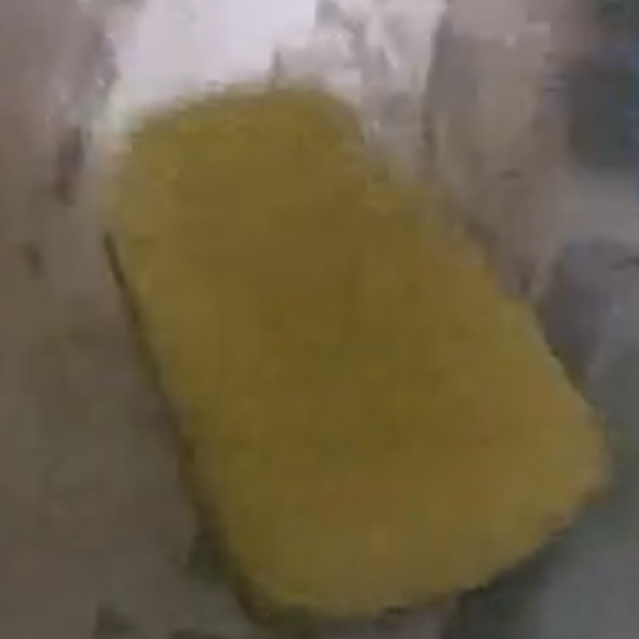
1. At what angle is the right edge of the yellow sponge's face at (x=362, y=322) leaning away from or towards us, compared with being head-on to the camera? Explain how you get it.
Normal (right, down, forward): (-0.07, -0.36, -0.93)
Result: 3° towards
